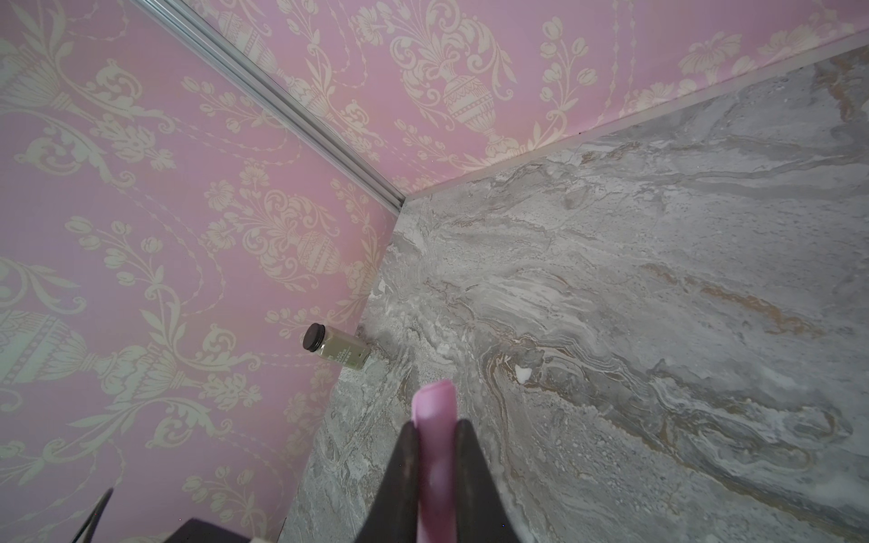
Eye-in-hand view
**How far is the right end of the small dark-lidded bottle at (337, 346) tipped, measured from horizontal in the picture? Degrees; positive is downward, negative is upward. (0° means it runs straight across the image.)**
24

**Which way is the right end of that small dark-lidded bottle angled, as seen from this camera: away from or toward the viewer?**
away

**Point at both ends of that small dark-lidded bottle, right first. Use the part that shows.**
(367, 360) and (305, 332)

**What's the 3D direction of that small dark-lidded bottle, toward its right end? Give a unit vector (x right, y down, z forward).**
x=0.67, y=0.48, z=0.56

